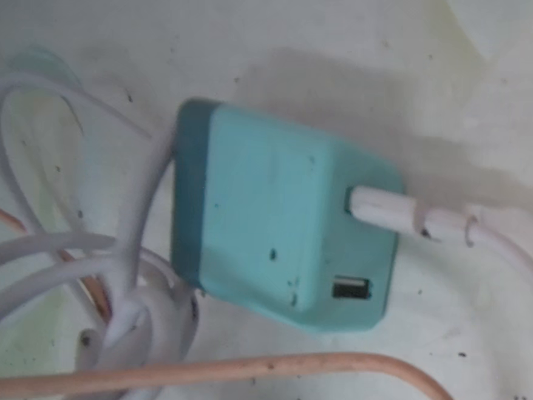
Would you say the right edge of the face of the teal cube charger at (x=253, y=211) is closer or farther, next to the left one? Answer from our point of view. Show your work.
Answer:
Normal (right, down, forward): (-0.75, -0.16, -0.64)
Result: closer
